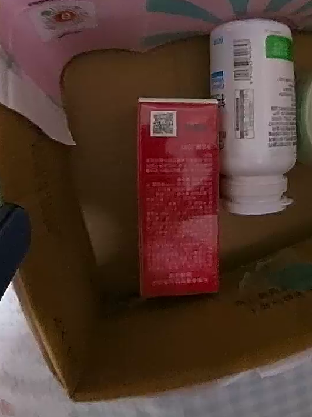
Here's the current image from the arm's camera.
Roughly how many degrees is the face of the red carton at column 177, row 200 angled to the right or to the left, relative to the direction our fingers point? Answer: To the right by 8 degrees.
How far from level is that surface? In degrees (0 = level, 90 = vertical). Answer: 3 degrees.
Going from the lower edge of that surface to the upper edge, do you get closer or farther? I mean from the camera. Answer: Closer.
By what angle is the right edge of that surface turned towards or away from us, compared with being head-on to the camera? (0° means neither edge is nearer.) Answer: Away from us by 8 degrees.
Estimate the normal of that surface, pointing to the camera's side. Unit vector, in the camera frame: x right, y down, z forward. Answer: (0.07, 0.23, -0.97)
